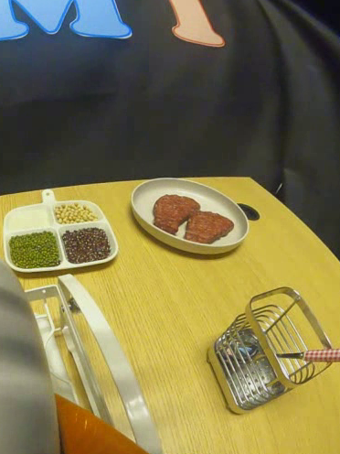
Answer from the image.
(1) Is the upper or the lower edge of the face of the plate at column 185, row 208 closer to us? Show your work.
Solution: Normal (right, down, forward): x=0.24, y=-0.77, z=-0.59
Result: The lower edge.
